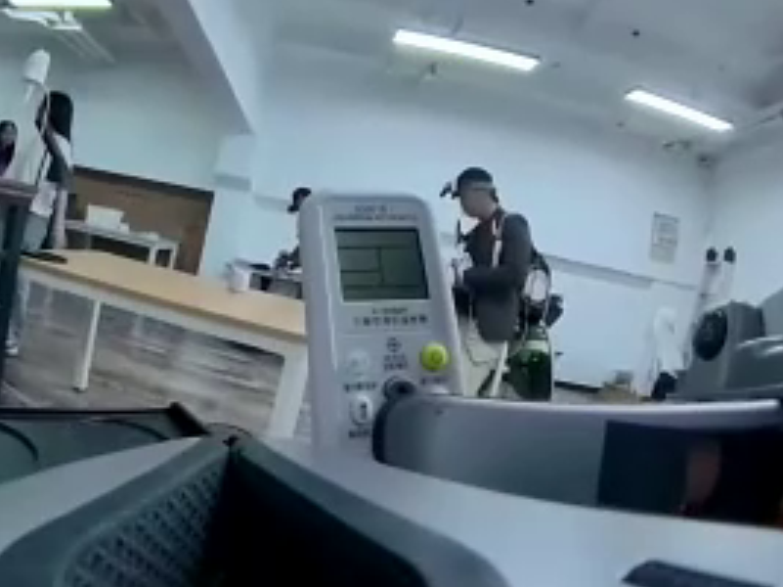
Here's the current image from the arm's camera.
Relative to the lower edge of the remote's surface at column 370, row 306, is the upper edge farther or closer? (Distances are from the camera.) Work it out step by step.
Normal (right, down, forward): (0.35, -0.22, -0.91)
Result: farther
